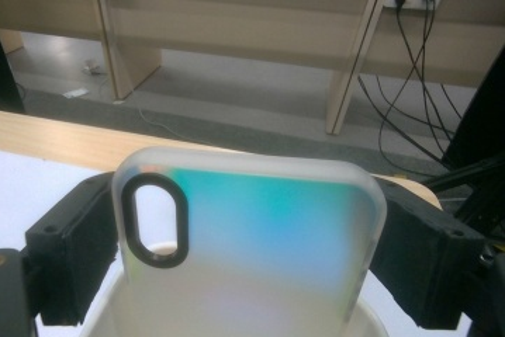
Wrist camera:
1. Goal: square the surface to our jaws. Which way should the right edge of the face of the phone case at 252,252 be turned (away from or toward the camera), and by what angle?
turn it 5 deg away from the camera
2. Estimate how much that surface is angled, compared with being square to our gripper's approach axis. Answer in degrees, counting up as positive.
-7
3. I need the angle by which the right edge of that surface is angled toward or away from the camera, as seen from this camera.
3 deg away
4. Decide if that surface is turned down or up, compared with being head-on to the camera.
down
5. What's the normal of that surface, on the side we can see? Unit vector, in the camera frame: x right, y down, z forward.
x=0.05, y=0.40, z=-0.91
